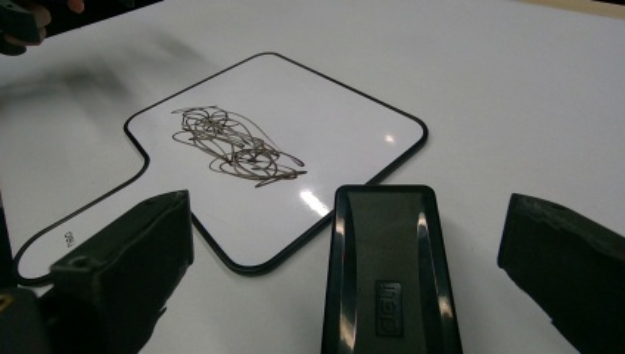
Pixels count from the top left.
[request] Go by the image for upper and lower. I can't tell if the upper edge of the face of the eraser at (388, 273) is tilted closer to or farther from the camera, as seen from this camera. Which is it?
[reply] farther
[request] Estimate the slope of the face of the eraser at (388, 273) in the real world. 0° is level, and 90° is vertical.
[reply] 0°
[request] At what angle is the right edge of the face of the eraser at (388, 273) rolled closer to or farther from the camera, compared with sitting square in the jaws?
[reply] closer by 8°
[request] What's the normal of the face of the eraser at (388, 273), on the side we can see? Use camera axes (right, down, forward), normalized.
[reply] (-0.13, -0.68, -0.73)
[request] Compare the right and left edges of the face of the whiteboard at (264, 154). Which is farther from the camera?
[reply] left
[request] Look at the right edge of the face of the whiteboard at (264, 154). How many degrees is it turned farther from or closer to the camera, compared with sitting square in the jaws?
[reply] closer by 8°
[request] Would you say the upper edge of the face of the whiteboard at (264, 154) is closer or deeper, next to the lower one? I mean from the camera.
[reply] deeper
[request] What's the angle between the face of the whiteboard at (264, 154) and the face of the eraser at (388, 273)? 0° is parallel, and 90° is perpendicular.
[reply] 0°
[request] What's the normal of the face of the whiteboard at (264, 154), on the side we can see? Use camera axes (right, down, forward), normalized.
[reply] (-0.13, -0.67, -0.73)
